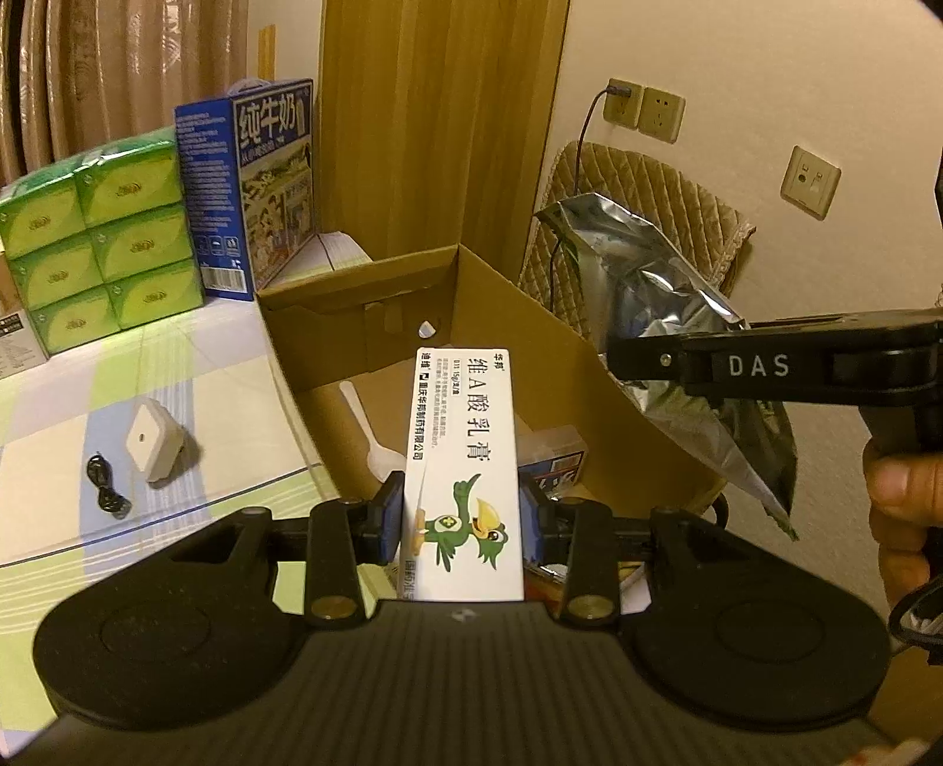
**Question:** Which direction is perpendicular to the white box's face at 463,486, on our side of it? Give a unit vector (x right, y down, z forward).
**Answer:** x=0.03, y=-0.63, z=-0.78

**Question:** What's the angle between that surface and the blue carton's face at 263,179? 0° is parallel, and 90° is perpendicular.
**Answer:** 86 degrees

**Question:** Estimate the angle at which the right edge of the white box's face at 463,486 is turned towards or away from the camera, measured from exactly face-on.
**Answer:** away by 1 degree

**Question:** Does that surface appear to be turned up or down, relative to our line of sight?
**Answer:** up

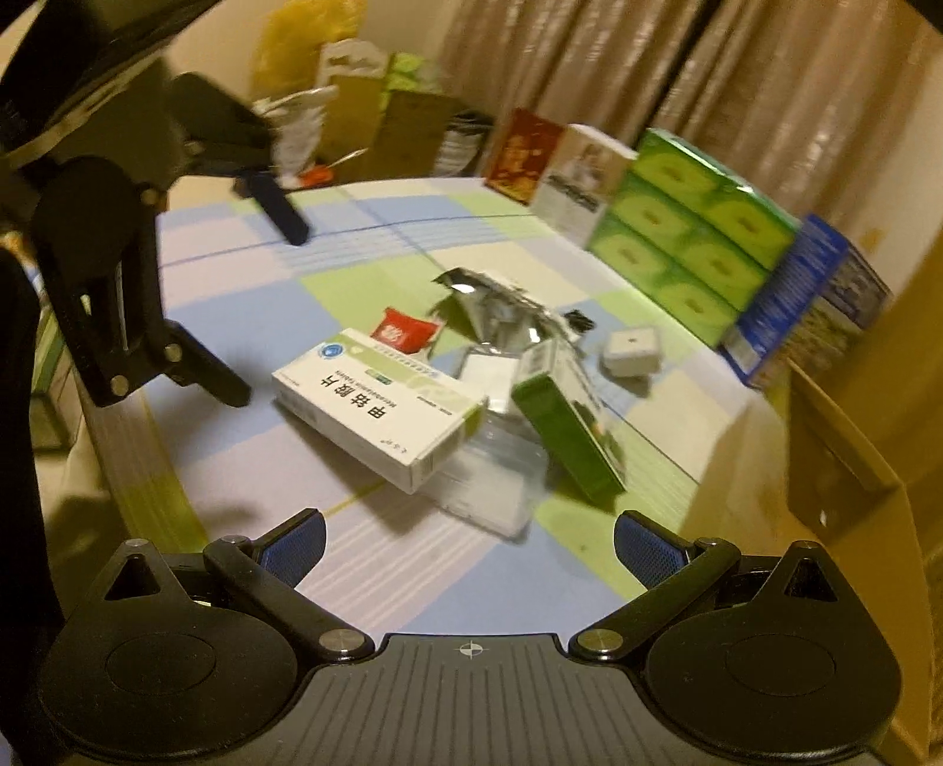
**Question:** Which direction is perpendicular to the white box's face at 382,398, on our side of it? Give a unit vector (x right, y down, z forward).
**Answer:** x=0.05, y=-0.78, z=-0.62

